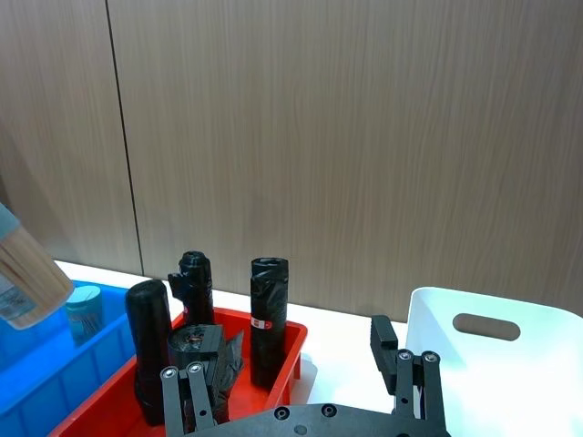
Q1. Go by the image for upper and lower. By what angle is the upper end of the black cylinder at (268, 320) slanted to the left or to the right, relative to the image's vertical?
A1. 2 degrees right

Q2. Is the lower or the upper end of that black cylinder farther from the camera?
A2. Lower

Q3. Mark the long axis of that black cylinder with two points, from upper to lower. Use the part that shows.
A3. (271, 257) and (266, 388)

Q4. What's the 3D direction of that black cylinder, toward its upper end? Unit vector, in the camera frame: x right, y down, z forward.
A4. [0.05, -0.98, -0.17]

